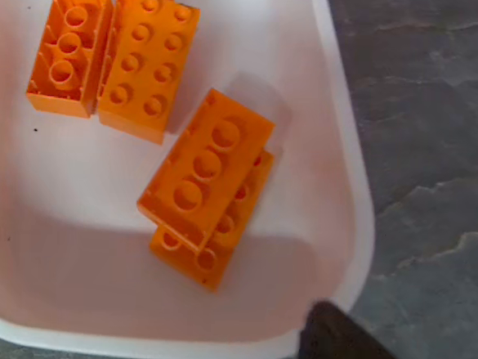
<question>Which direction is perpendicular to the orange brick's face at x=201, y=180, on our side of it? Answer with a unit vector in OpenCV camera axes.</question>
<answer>x=0.05, y=-0.31, z=-0.95</answer>
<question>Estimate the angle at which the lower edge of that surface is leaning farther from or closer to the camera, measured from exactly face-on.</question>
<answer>18° closer</answer>
